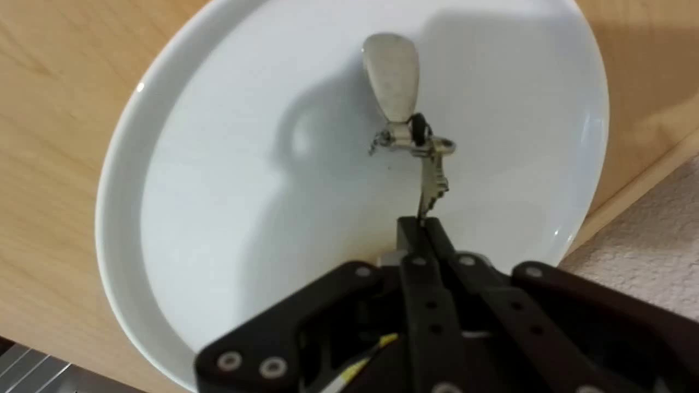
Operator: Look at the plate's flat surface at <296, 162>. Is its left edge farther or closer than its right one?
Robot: Closer
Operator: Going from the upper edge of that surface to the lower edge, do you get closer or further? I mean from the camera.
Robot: Further
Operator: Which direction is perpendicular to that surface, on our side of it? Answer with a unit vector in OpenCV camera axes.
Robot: x=0.34, y=0.46, z=-0.82
